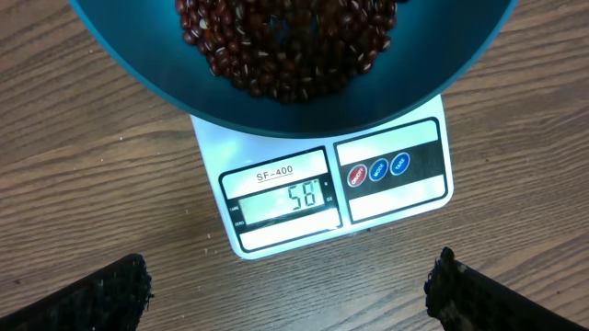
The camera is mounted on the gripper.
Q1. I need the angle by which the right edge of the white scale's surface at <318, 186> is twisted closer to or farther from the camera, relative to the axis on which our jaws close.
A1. 5° farther from the camera.

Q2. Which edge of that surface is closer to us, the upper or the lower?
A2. The upper edge.

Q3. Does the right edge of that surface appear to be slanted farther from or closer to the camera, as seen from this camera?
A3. Farther from the camera.

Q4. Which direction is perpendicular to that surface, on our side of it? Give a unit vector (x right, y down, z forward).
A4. x=0.08, y=0.21, z=-0.97

